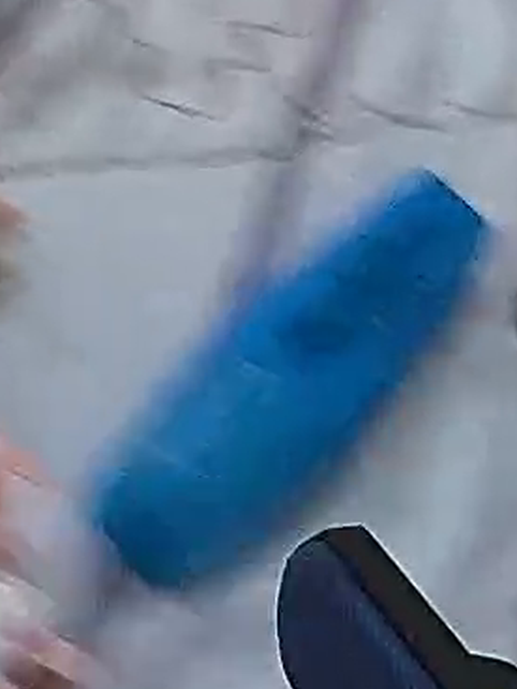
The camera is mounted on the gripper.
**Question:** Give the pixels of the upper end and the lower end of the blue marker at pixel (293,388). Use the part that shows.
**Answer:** (456,191) and (118,575)

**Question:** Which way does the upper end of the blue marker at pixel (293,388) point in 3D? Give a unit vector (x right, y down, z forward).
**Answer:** x=0.49, y=-0.50, z=0.71

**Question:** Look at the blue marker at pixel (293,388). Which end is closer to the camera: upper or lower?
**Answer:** lower

